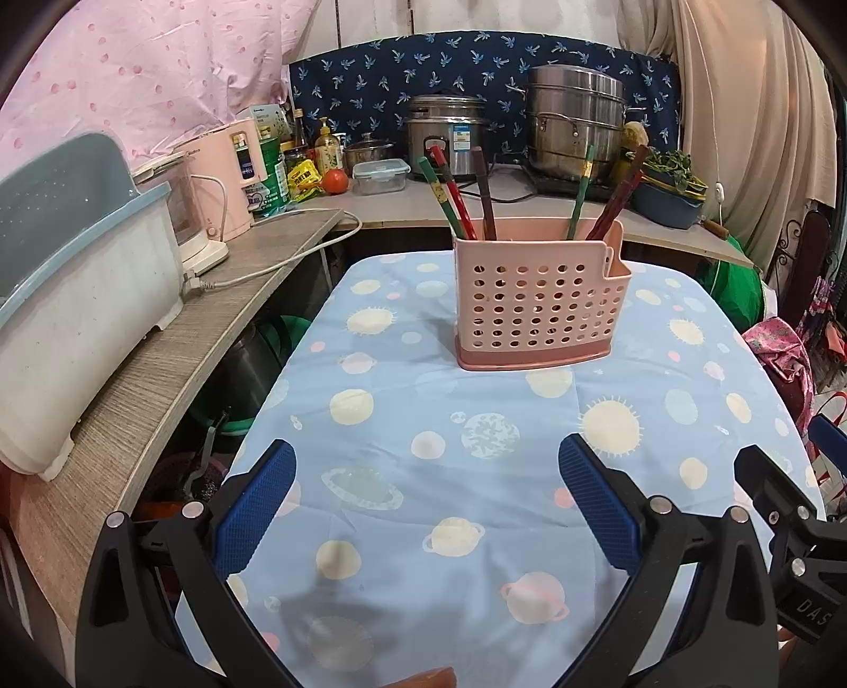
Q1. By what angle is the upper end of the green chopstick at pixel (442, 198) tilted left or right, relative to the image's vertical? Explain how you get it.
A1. Ends: upper (420, 156); lower (463, 240)
Result: 27° left

